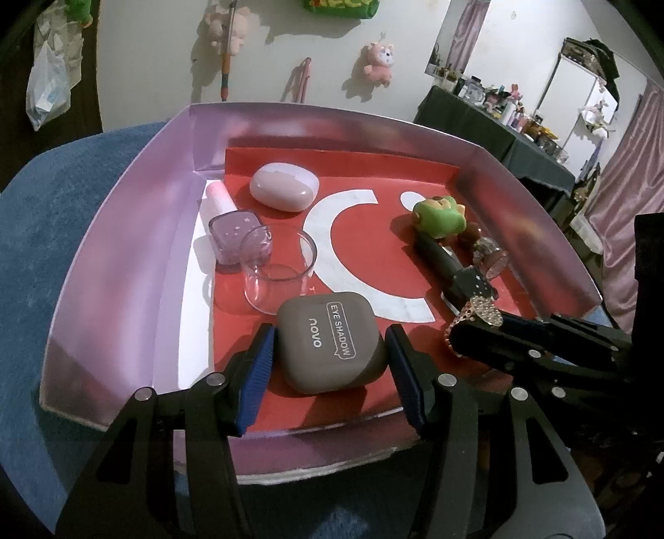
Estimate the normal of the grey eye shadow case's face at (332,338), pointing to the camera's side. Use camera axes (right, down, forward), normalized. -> (0.15, -0.64, -0.75)
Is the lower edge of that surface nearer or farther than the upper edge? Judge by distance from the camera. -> Nearer.
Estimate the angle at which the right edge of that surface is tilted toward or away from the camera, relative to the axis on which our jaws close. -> Away by 8 degrees.
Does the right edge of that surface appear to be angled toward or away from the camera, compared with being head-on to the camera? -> Away.
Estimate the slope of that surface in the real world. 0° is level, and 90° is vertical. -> 4 degrees.
